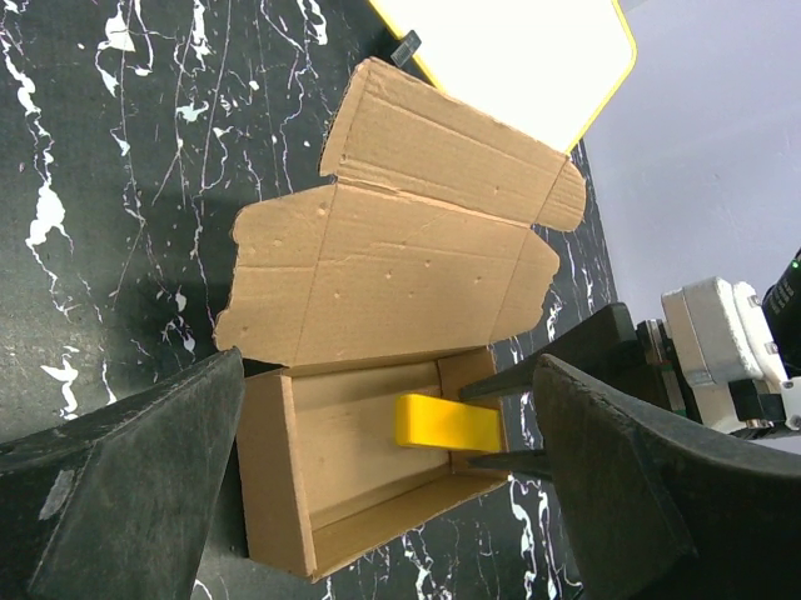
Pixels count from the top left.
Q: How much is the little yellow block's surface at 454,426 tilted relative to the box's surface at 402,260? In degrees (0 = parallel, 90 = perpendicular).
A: 31 degrees
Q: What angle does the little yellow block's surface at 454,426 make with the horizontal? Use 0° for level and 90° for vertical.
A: 4 degrees
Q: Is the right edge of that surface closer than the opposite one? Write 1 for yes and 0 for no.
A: 0
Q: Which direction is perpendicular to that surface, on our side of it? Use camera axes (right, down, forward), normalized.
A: [0.71, -0.14, -0.69]
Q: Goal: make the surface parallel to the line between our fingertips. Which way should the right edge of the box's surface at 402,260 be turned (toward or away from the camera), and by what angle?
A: turn it toward the camera by 43 degrees
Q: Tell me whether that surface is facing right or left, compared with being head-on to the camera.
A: right
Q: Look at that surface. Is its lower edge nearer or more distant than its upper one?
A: more distant
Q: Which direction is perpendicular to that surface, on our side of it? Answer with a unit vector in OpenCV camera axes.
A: [0.69, 0.38, -0.62]
